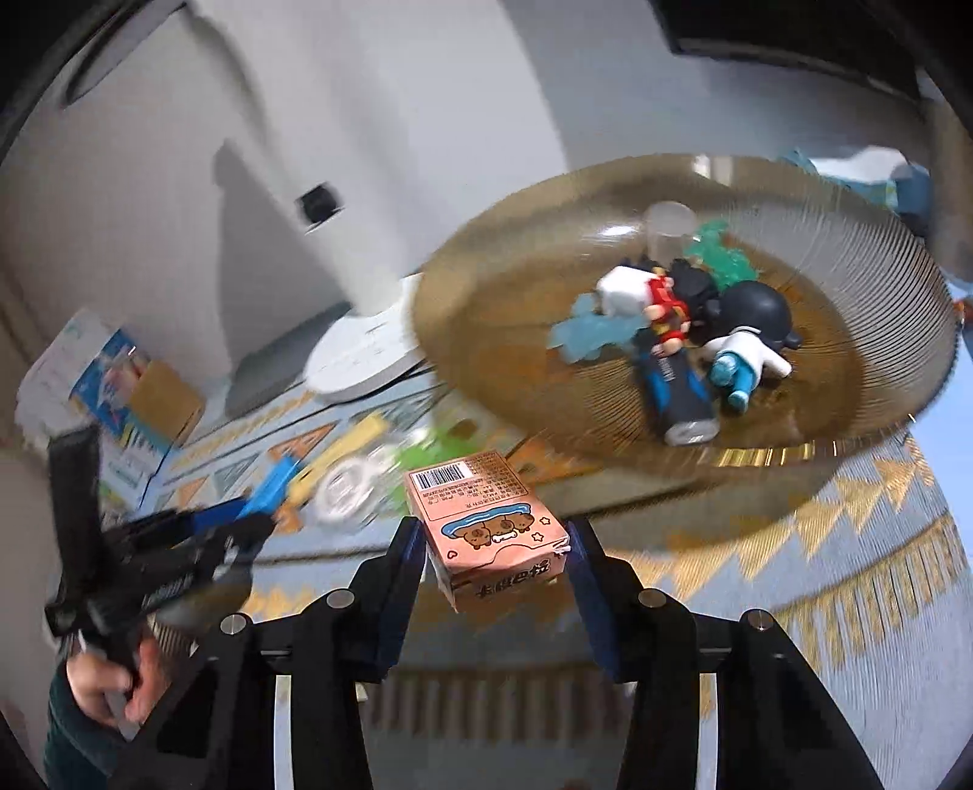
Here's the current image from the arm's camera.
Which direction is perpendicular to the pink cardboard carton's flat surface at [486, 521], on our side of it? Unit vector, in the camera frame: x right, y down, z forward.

x=-0.05, y=-0.91, z=-0.41

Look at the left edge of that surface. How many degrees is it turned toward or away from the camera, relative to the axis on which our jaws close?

3 degrees away

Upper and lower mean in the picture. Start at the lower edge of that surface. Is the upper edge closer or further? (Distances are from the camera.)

Further

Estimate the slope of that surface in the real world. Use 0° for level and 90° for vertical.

27 degrees

